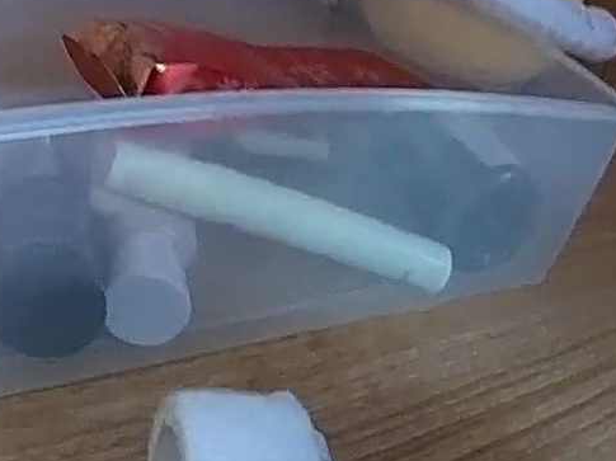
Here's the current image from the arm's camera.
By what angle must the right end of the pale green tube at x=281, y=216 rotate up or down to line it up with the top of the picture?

Turn it 18 degrees up.

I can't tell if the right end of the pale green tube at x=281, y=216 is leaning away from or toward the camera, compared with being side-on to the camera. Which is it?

Away.

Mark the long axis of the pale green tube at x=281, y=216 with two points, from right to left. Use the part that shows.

x=450, y=277 and x=109, y=163

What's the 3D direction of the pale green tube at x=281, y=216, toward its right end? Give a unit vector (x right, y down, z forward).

(0.59, 0.18, 0.79)

